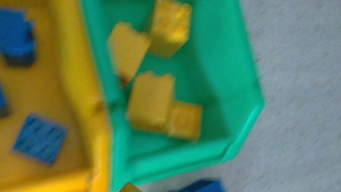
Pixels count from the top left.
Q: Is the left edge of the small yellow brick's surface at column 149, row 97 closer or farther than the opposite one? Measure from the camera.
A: Closer.
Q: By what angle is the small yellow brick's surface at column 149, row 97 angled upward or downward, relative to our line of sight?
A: Up by 15 deg.
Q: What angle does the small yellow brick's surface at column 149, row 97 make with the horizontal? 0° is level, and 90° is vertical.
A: 2 deg.
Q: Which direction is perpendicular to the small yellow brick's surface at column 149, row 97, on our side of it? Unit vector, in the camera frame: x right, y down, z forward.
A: x=0.44, y=-0.25, z=-0.86
